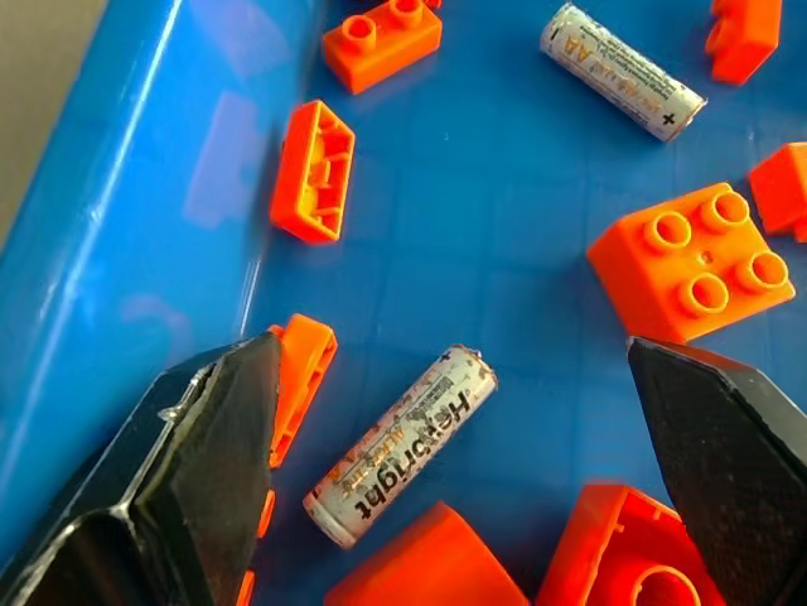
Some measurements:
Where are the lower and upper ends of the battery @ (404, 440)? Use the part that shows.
(320, 527) and (483, 358)
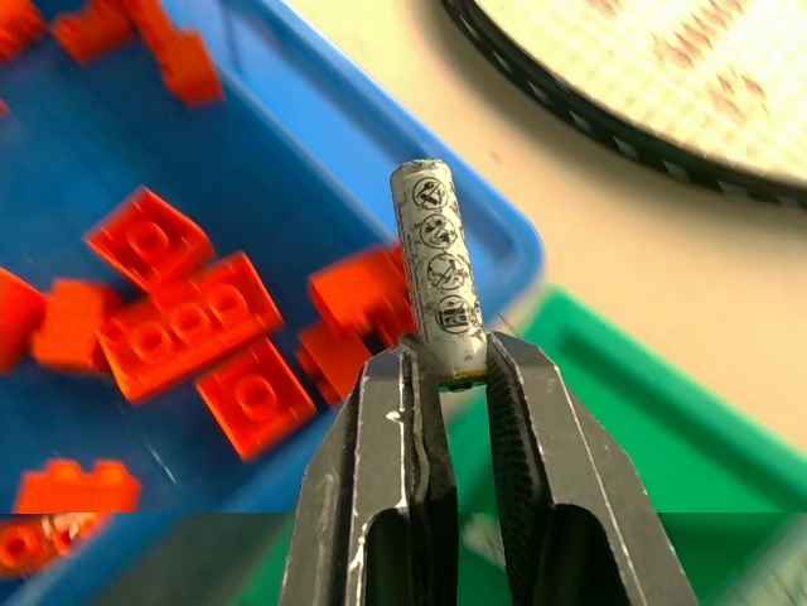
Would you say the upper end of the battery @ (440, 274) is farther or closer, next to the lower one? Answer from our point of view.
Farther.
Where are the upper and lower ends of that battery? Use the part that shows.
(415, 160) and (465, 386)
